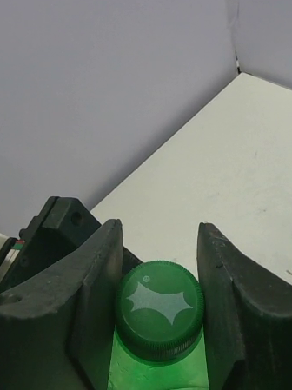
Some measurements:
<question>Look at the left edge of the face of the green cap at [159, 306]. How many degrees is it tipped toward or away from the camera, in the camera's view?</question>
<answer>Away from the camera by 3°</answer>
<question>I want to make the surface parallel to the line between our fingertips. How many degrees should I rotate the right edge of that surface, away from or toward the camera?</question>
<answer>Turn it away from the camera by 2°</answer>
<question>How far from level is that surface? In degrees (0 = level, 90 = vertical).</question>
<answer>15°</answer>
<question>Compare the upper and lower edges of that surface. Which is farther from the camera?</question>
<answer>The upper edge</answer>
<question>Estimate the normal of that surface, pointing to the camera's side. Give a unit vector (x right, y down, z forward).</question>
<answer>[-0.08, -0.55, -0.83]</answer>
